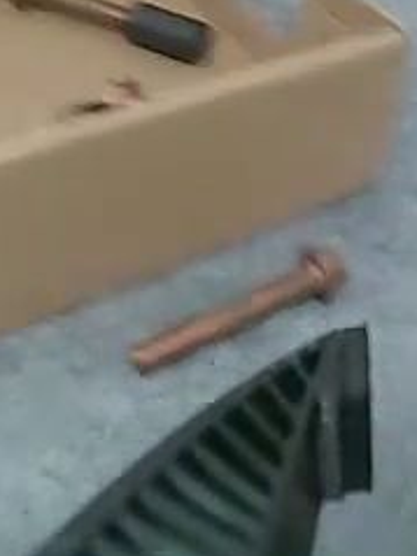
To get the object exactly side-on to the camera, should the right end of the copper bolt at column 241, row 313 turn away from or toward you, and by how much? turn it toward me by 19 degrees
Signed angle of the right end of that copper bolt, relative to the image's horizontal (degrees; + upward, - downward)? 25
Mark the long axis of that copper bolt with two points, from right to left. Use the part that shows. column 343, row 264 and column 133, row 364
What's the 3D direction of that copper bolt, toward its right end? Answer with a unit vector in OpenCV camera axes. x=0.87, y=-0.39, z=0.31
